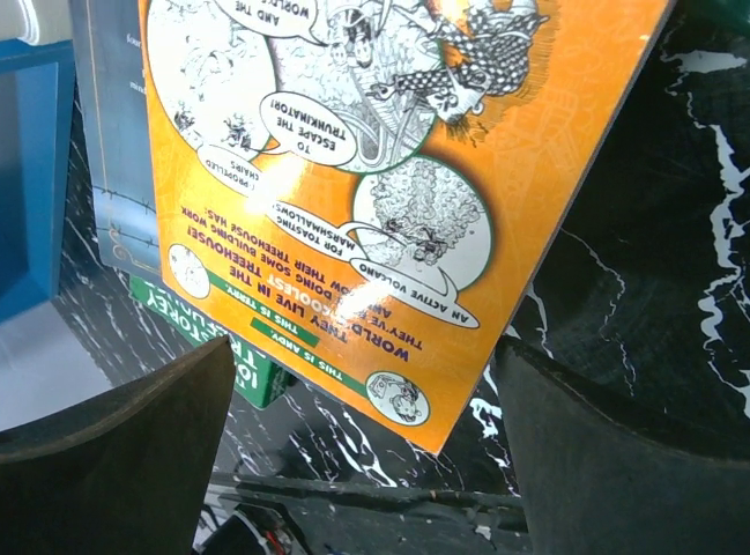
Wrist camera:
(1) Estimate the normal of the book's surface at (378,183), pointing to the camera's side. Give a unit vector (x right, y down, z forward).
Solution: x=-0.51, y=0.48, z=-0.71
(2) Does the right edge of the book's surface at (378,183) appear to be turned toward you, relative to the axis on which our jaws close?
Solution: Yes
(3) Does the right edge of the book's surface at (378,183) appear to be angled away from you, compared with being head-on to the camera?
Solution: No
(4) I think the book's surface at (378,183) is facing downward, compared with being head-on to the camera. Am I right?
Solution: Yes
